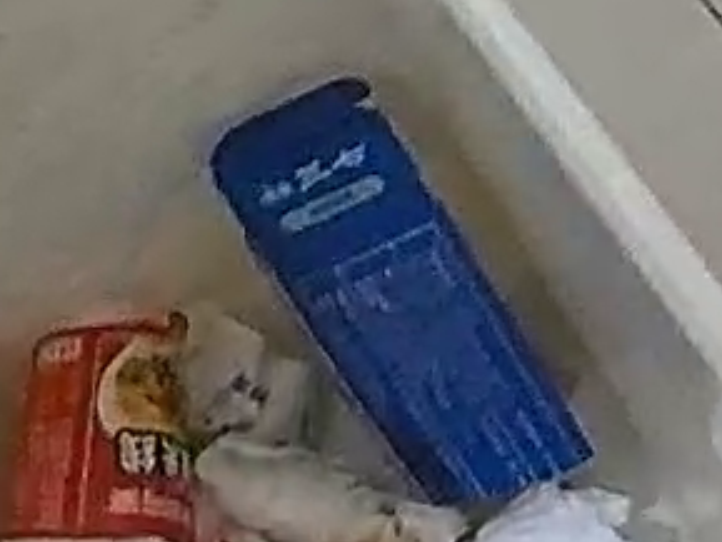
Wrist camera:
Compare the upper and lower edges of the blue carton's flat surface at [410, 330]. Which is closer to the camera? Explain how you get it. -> Normal (right, down, forward): (-0.02, 0.44, -0.90)
Result: Upper.
